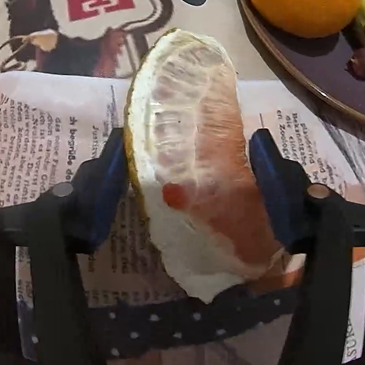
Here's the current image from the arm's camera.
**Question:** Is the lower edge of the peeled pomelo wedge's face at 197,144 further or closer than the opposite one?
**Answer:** Closer

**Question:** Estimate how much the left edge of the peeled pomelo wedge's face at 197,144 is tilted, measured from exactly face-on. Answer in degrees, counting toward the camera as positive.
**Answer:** 19

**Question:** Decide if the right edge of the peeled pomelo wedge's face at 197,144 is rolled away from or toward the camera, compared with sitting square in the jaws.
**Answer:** Away

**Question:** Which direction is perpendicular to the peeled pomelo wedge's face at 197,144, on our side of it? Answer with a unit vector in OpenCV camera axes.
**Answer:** (0.26, -0.14, -0.96)

